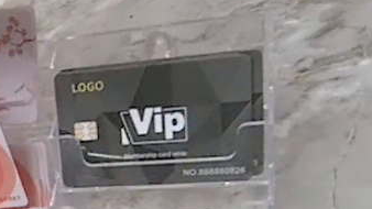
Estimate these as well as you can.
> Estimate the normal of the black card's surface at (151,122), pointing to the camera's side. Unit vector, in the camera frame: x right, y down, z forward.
[-0.24, -0.07, -0.97]
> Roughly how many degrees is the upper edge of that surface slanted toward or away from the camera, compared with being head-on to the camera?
3 degrees away
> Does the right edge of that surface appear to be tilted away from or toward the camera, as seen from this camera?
toward
